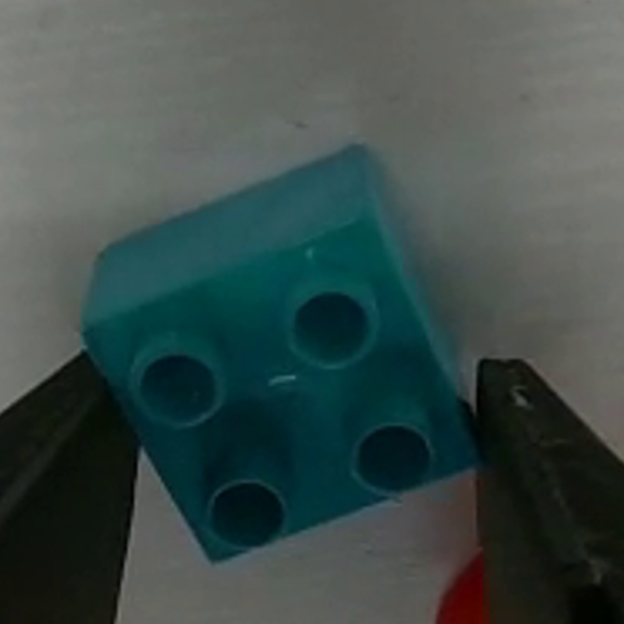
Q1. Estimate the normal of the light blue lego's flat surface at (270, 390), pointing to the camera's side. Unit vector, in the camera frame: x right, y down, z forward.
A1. [-0.03, 0.41, -0.91]

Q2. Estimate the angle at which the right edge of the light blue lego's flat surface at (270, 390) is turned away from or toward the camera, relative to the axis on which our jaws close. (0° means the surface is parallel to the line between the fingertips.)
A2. away from the camera by 1°

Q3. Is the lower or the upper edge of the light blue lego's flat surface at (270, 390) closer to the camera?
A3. the upper edge

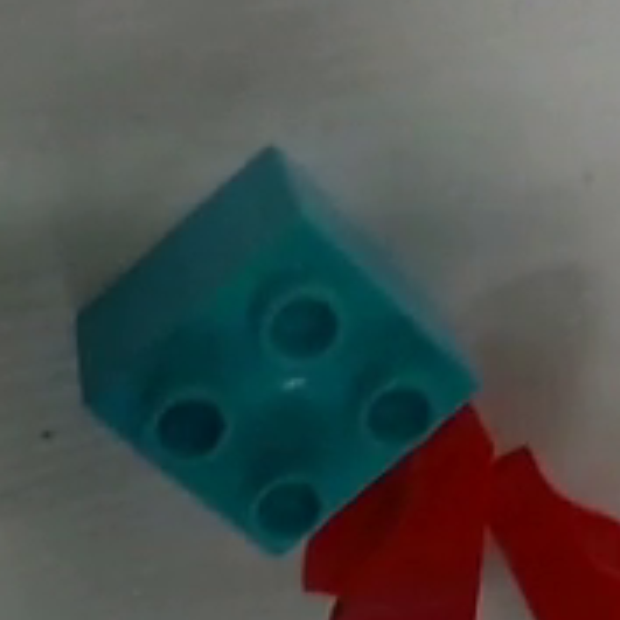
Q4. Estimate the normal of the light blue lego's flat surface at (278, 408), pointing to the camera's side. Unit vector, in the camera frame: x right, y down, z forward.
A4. [0.21, 0.41, -0.89]

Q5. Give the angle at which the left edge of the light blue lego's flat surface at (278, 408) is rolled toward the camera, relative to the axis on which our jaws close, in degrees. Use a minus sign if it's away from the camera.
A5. 13

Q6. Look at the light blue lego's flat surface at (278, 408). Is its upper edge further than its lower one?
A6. no

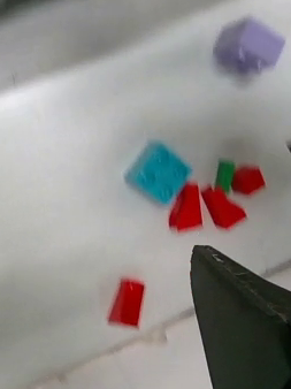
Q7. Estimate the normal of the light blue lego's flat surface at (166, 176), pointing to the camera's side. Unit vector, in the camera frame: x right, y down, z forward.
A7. [0.36, 0.12, -0.93]

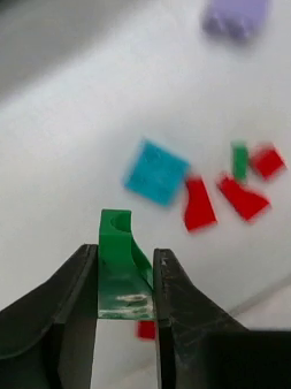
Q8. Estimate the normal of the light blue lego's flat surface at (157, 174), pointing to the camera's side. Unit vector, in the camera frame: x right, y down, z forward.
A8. [0.05, 0.17, -0.98]

